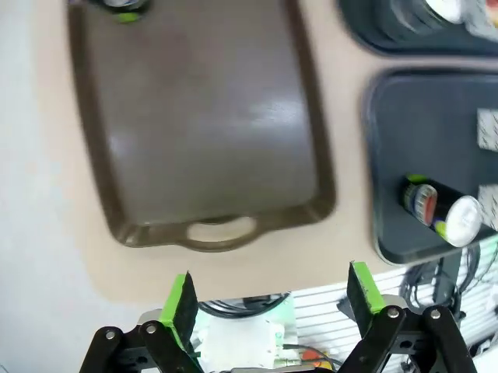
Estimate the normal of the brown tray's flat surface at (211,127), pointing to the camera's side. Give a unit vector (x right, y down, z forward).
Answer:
(-0.02, 0.27, -0.96)
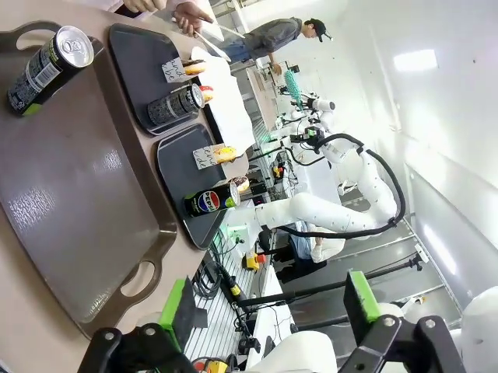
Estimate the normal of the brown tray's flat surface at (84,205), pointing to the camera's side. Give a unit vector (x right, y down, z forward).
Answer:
(0.93, -0.26, -0.26)
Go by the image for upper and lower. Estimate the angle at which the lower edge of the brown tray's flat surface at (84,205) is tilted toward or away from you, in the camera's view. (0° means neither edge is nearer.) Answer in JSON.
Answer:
{"direction": "toward", "degrees": 17}
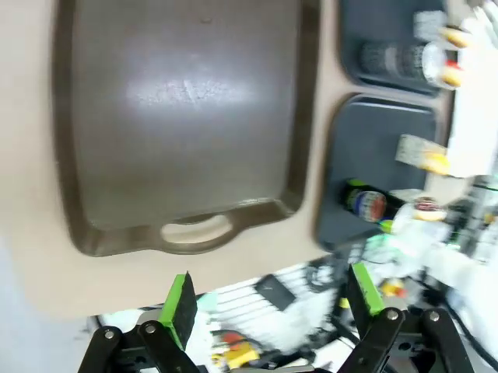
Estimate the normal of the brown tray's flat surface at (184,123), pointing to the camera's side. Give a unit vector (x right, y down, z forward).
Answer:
(0.44, 0.34, -0.83)
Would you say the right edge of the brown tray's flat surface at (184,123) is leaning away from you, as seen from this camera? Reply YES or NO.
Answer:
YES
